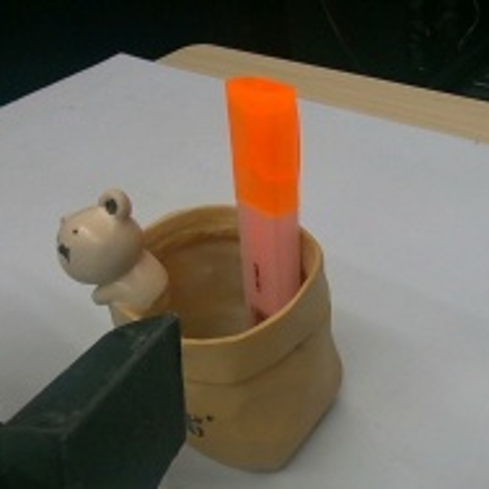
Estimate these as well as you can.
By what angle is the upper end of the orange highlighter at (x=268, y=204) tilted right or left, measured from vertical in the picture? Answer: 1° left.
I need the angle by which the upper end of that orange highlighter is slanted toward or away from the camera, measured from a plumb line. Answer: 7° away from the camera.
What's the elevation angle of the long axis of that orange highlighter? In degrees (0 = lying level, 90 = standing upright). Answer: 77°.
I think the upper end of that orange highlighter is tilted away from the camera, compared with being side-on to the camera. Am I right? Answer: Nope.
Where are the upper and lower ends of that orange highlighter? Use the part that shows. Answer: (x=267, y=78) and (x=269, y=321)
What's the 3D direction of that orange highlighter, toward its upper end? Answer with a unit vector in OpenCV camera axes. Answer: [-0.03, -0.87, -0.49]
